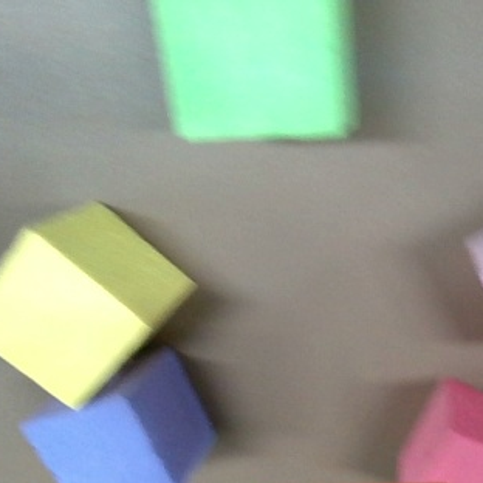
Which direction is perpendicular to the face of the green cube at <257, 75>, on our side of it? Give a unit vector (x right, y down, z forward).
x=-0.23, y=0.25, z=-0.94
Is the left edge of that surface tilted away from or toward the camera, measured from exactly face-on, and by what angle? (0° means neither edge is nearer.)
12 degrees away from the camera
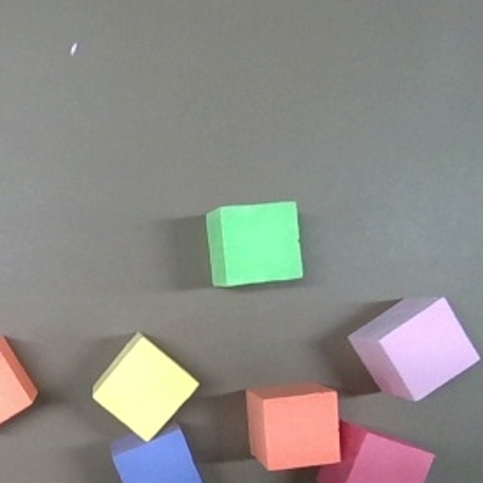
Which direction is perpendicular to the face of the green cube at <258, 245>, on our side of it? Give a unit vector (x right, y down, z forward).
x=0.24, y=-0.05, z=-0.97
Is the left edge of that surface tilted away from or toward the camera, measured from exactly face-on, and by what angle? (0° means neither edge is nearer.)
15 degrees toward the camera
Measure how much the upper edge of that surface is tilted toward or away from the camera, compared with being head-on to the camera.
3 degrees away from the camera
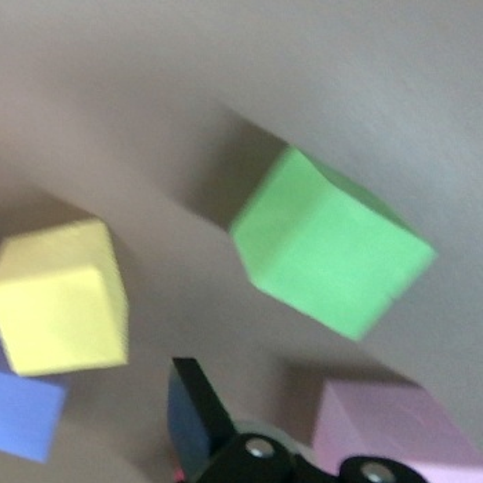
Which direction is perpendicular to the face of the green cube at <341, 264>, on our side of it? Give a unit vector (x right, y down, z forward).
x=0.20, y=0.47, z=-0.86
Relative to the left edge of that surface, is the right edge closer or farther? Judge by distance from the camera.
Farther
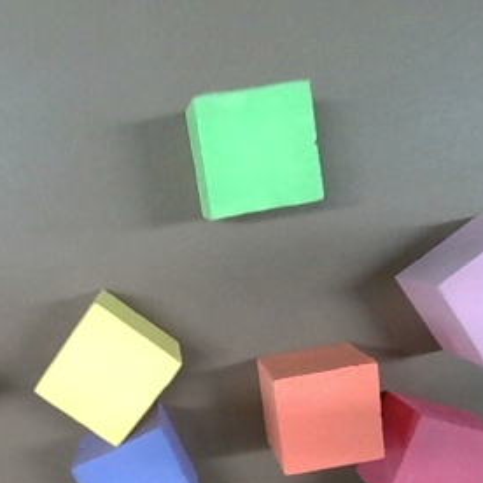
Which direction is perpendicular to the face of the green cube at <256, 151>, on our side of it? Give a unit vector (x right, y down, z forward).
x=0.16, y=0.06, z=-0.99
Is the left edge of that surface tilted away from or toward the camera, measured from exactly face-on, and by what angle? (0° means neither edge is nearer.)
10 degrees toward the camera
